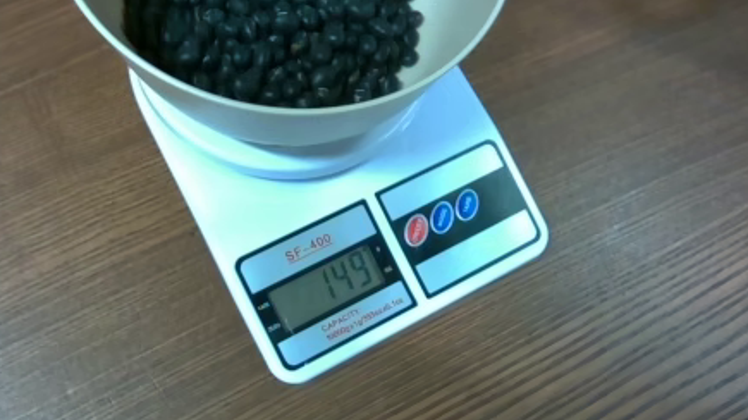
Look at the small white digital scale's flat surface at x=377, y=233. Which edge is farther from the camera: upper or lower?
upper
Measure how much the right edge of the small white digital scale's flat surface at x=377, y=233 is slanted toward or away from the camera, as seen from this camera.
13° away
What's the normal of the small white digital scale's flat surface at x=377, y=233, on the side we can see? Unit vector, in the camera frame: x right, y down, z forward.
x=0.22, y=-0.23, z=-0.95
